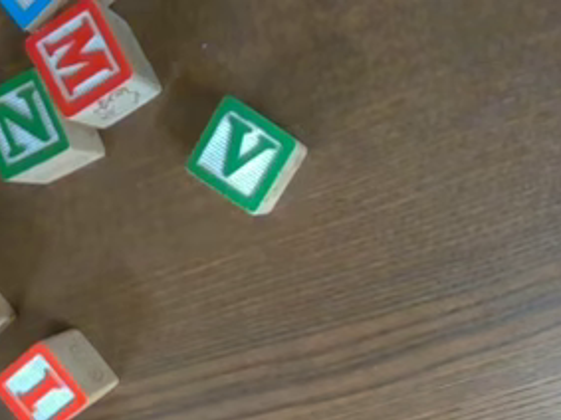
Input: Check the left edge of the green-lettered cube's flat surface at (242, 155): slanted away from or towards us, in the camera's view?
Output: Away from us
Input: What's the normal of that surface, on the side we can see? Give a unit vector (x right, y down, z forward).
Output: x=-0.15, y=0.00, z=-0.99
